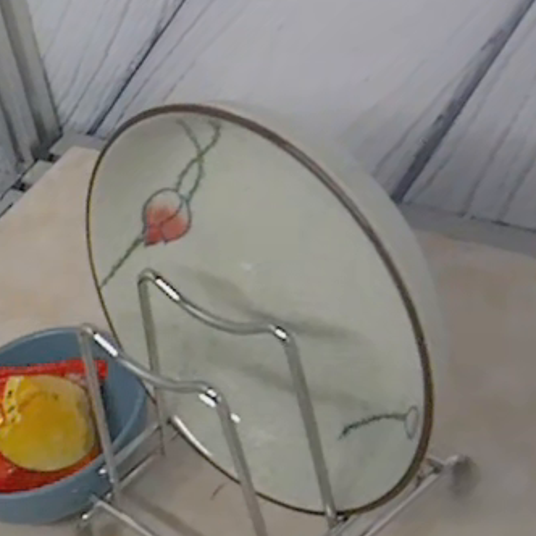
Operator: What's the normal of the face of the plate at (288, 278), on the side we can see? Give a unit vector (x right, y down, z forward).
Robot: (-0.64, 0.46, -0.61)
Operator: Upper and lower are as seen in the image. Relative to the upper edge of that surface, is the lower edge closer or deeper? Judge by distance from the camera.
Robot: Deeper
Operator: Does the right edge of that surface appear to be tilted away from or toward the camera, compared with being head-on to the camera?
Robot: Toward
